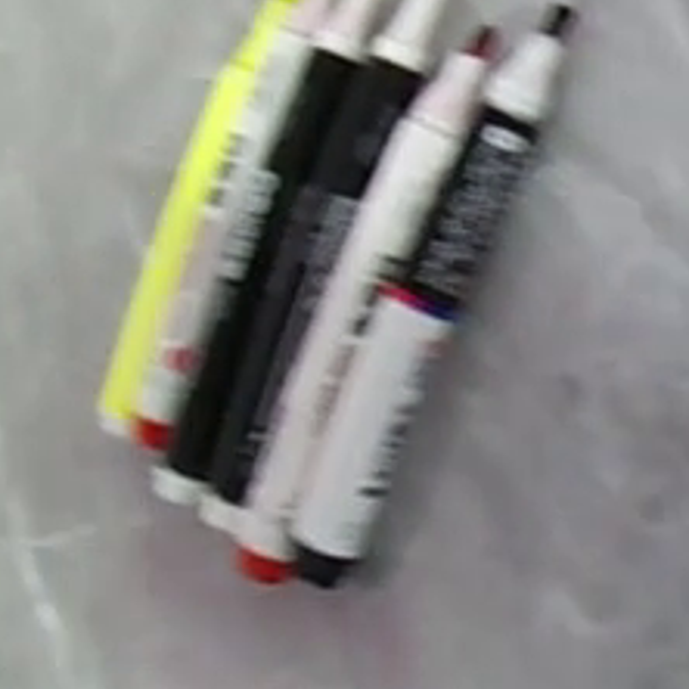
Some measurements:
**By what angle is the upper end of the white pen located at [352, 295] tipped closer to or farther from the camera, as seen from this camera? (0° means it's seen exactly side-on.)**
7° closer

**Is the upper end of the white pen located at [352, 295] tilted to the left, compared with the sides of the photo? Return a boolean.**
False

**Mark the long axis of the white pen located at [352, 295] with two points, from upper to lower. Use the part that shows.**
[486, 26] and [242, 573]

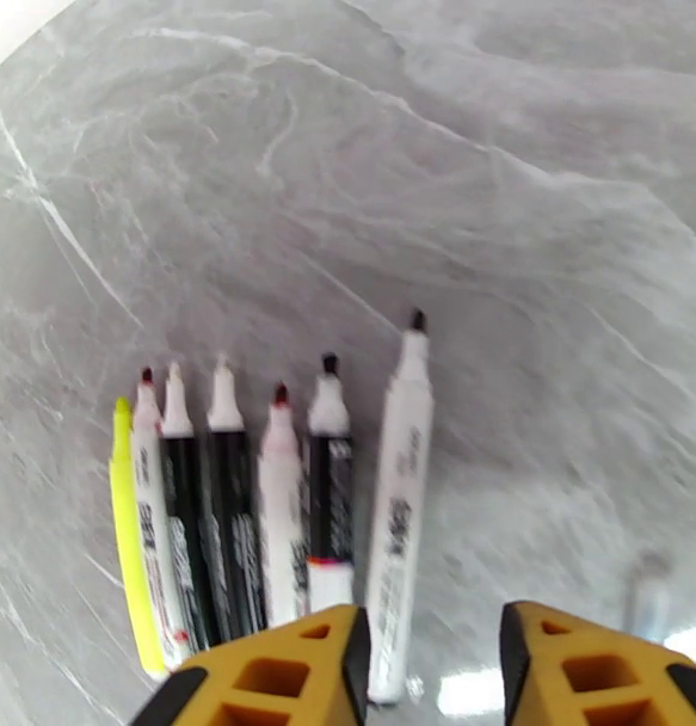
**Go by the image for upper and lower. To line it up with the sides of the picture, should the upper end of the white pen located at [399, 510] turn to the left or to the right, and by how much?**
Turn it 4° left

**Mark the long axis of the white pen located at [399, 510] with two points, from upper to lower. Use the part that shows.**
[416, 310] and [386, 704]

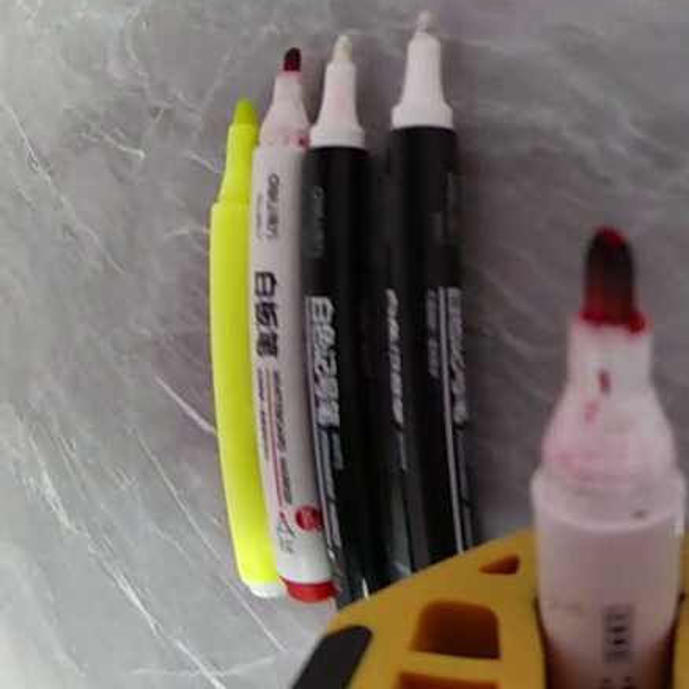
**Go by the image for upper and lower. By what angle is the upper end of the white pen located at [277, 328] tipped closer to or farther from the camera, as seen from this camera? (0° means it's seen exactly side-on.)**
4° closer

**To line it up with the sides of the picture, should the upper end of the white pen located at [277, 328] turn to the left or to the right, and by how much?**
Turn it 3° right

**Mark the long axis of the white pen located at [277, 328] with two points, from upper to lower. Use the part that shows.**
[287, 49] and [312, 602]

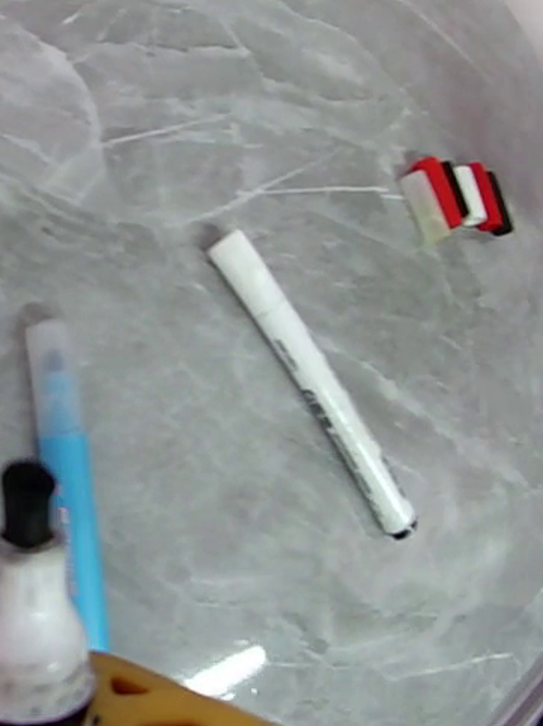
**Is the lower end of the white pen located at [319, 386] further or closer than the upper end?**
Further

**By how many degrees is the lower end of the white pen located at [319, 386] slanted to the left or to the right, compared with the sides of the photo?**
32° right

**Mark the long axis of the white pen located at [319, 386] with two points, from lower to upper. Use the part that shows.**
[405, 537] and [221, 238]

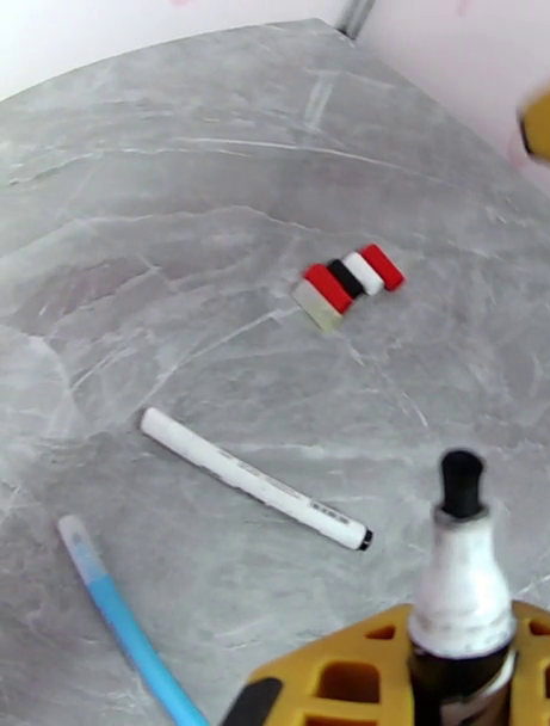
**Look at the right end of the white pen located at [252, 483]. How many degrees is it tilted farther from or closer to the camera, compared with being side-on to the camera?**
4° closer

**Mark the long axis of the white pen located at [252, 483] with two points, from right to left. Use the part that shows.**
[371, 540] and [141, 417]

